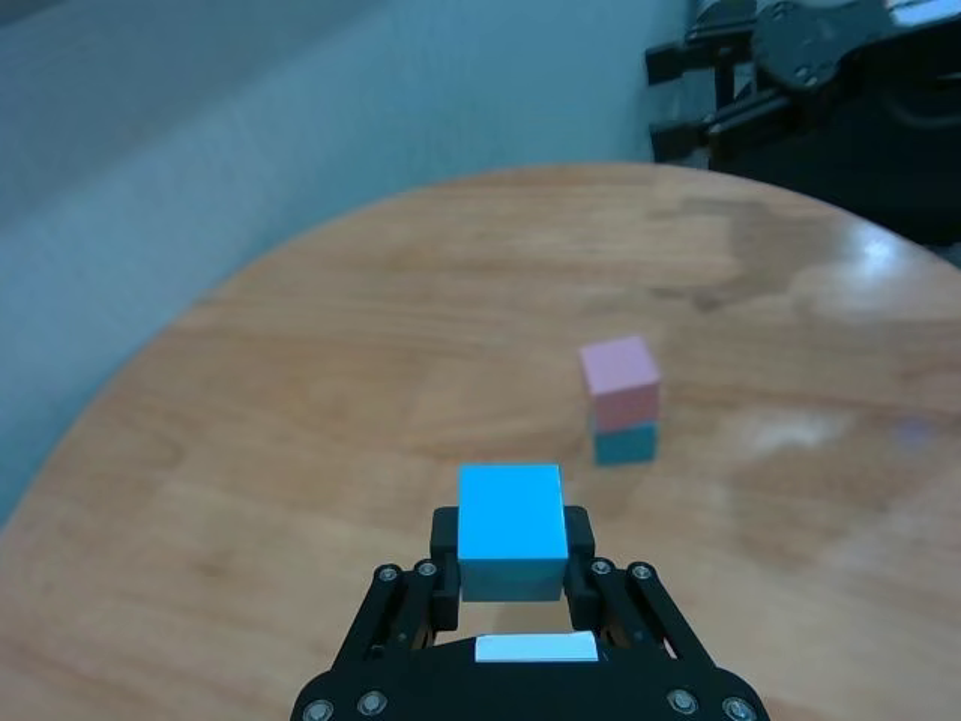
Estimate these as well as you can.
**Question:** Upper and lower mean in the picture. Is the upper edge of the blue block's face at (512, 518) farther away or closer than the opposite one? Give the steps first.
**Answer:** Normal (right, down, forward): [-0.01, -0.73, -0.69]
Result: Farther away.

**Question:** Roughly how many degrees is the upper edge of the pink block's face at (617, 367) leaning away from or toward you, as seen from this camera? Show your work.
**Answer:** Normal (right, down, forward): [-0.21, -0.67, -0.71]
Result: 41 degrees away from me.

